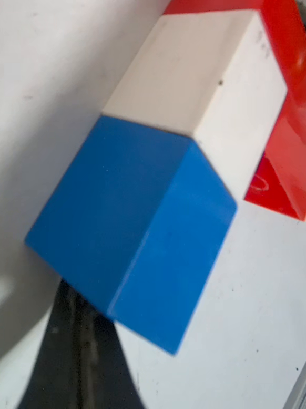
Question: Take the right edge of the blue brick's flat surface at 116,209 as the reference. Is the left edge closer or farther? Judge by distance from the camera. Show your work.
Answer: Normal (right, down, forward): x=-0.36, y=-0.35, z=-0.86
Result: Farther.

